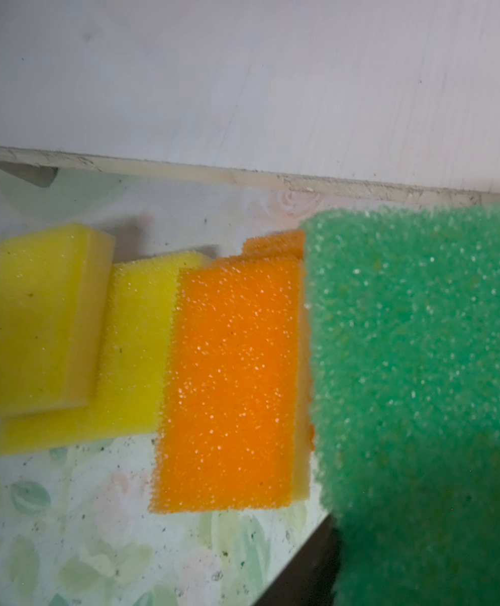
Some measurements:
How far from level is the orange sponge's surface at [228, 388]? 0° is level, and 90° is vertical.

2°

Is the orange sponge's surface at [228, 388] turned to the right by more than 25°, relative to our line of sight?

no

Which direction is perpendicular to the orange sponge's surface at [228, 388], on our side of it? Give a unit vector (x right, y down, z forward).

(-0.63, -0.26, -0.73)

